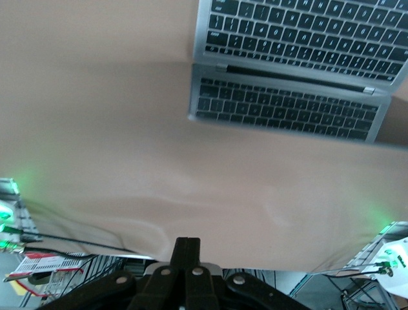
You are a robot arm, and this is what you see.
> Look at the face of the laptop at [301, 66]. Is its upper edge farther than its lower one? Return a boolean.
False
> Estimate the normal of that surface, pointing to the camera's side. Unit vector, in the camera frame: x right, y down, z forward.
x=0.01, y=0.64, z=-0.77
